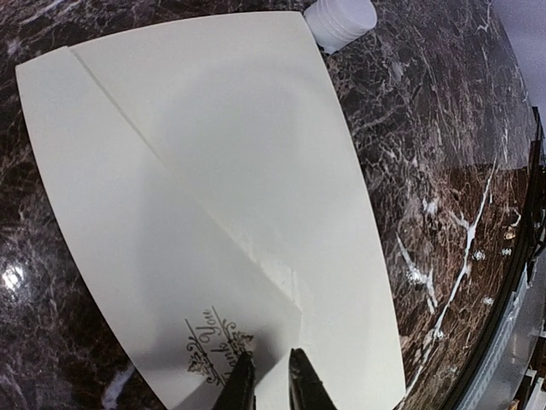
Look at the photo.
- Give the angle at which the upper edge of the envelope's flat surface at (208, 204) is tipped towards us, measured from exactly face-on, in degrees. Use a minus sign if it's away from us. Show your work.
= Normal (right, down, forward): (0.50, -0.02, -0.86)
Result: -1
